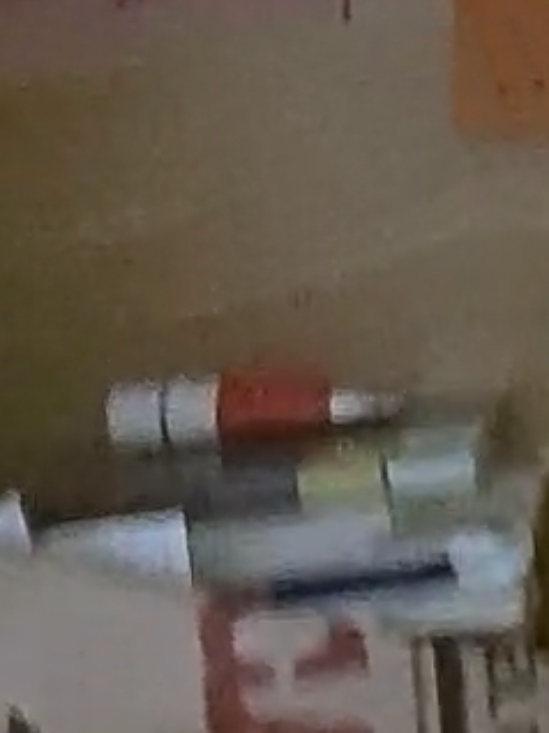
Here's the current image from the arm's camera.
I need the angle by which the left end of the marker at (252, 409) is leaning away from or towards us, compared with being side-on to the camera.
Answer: Away by 18°.
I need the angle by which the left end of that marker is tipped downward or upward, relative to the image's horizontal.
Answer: Down by 3°.
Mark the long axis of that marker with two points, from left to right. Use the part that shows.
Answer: (106, 418) and (400, 403)
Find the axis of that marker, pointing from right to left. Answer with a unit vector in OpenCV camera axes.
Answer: x=-0.96, y=0.02, z=0.29
